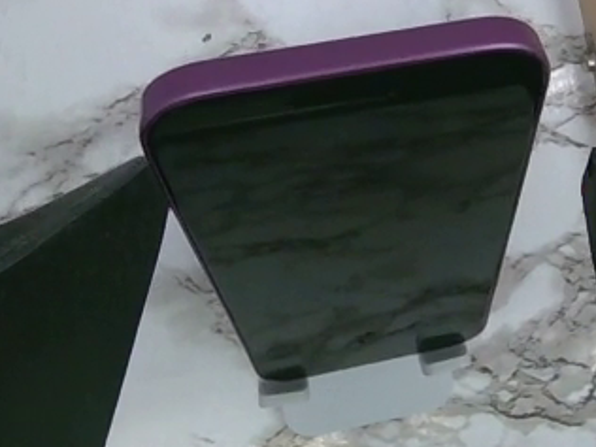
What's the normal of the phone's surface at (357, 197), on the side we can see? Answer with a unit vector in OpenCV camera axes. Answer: x=0.14, y=0.87, z=-0.48
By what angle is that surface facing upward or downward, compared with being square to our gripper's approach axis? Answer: 2 deg down
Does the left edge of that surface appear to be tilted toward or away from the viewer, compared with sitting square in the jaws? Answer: toward
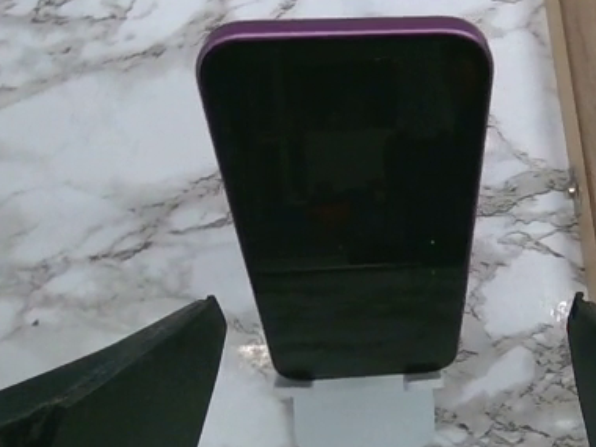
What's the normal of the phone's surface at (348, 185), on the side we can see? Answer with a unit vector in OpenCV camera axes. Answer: x=-0.05, y=0.70, z=-0.71
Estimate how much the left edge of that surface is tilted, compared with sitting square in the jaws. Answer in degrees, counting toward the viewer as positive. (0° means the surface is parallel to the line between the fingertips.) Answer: 5
